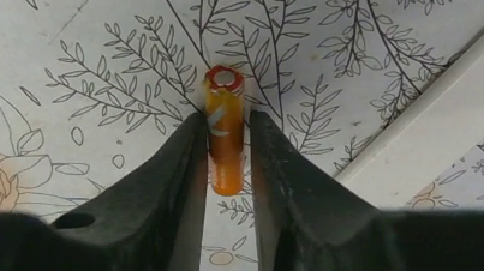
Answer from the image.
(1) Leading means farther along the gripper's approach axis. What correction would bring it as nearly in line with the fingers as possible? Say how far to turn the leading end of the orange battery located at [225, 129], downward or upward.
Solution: Turn it down by 73 deg
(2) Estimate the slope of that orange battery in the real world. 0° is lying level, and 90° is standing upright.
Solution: 5 deg
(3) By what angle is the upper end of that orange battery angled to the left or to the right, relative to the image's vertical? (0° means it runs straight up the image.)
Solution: Left by 3 deg
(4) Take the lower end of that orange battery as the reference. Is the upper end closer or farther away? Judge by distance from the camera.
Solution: Closer
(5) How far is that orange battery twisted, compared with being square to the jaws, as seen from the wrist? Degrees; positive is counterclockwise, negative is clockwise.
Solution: 1
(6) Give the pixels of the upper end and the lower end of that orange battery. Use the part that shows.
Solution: [222, 66] and [229, 195]
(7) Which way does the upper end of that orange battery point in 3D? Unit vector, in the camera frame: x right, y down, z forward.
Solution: [-0.02, -0.75, -0.66]
